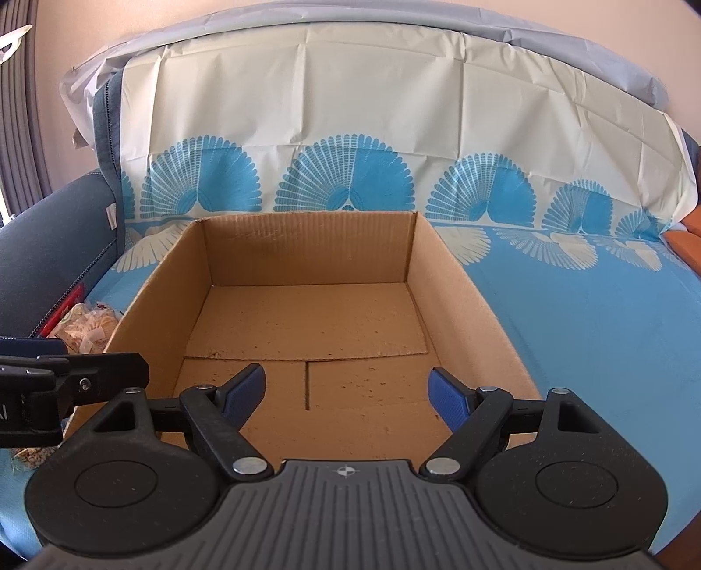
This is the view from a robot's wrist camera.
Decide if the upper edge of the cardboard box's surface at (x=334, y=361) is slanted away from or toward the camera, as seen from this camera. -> Away
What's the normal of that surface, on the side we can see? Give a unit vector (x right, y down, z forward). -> (0.01, -0.81, -0.59)
